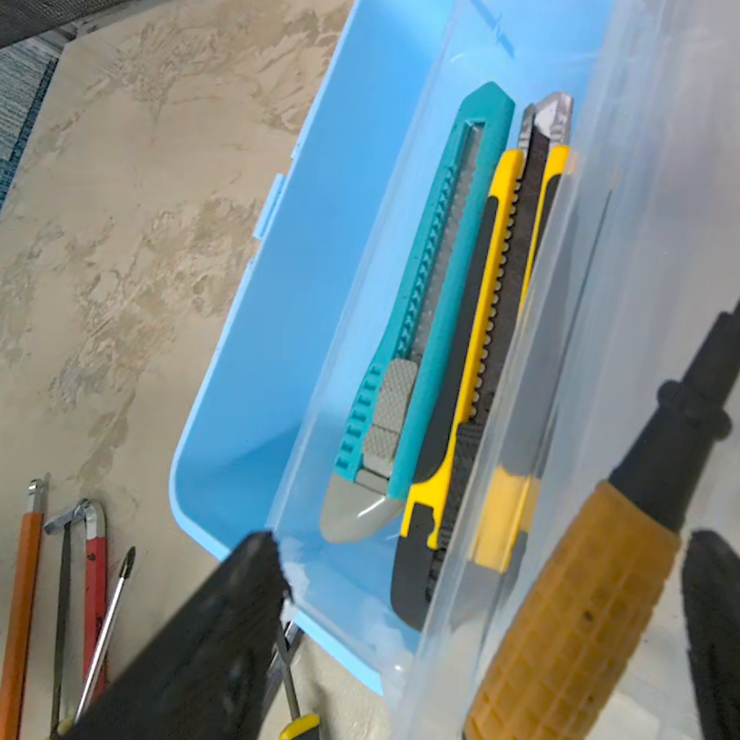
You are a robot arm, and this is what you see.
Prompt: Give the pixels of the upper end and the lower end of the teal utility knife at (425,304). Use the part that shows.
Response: (491,82) and (352,548)

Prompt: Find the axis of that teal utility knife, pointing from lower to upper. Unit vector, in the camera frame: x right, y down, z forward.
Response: [0.30, -0.95, 0.04]

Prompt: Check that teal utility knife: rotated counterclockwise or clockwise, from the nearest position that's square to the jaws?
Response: CW

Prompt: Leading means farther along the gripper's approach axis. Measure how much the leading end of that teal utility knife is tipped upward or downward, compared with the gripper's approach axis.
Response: 46 degrees up

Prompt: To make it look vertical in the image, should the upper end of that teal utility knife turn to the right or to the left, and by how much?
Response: turn it 17 degrees left

